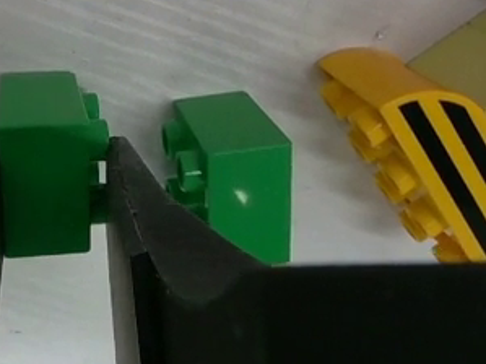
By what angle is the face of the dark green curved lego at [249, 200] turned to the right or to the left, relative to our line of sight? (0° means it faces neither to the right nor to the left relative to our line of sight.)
right by 22 degrees
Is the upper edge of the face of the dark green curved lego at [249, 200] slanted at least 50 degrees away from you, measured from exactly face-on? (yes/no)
no
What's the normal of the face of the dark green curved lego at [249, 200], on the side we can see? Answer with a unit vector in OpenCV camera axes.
x=0.32, y=0.45, z=-0.83
